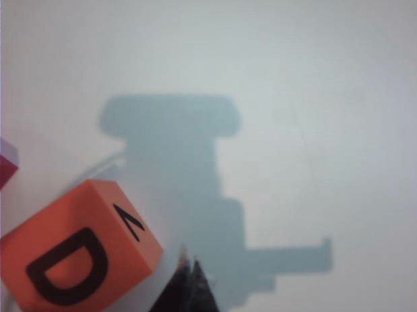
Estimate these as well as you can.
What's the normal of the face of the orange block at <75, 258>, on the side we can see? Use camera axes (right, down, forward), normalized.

(0.07, -0.14, -0.99)

